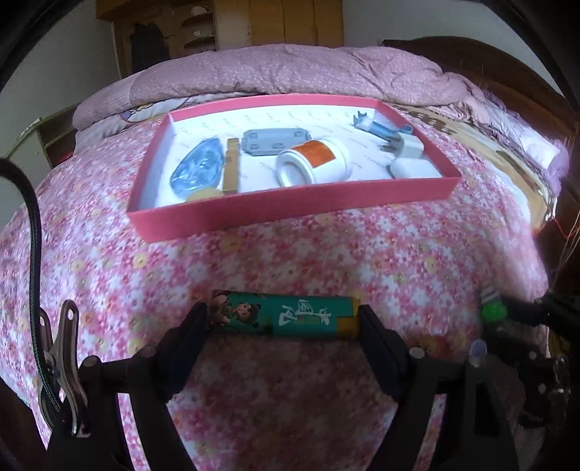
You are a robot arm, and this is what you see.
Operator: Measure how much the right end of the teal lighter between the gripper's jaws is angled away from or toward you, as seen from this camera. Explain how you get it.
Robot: Ends: right [359, 319]; left [209, 307]
Axis, left to right (right, down, forward): [1.00, 0.07, 0.00]
Result: 0°
